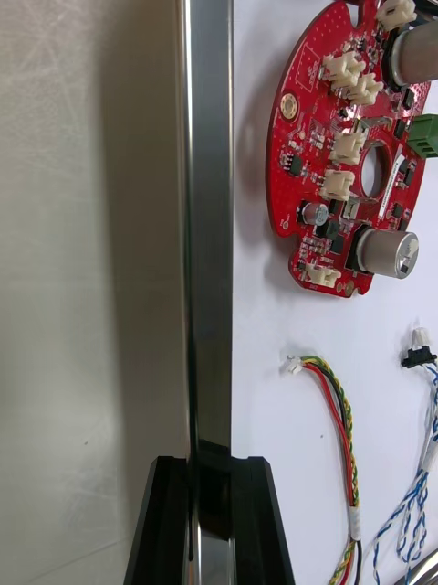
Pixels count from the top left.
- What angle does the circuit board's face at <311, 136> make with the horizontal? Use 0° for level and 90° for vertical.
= 3°.
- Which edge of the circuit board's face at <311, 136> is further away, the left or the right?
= Right.
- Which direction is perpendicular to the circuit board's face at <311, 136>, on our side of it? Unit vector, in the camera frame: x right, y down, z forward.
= x=0.53, y=0.24, z=-0.82
